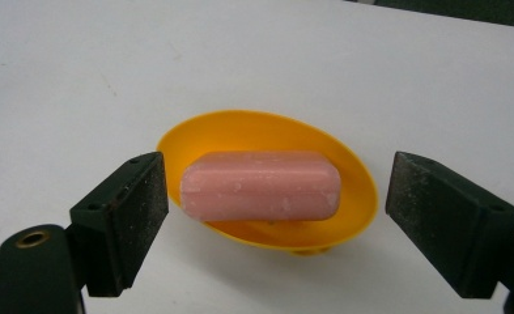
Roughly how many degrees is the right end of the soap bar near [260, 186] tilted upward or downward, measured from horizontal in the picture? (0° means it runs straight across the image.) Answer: 0 degrees.
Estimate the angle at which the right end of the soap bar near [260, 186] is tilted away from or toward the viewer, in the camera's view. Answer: Toward by 2 degrees.
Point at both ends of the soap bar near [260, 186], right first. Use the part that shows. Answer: [340, 186] and [180, 186]
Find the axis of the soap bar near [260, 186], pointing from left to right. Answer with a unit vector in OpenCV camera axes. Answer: (1.00, 0.00, -0.05)
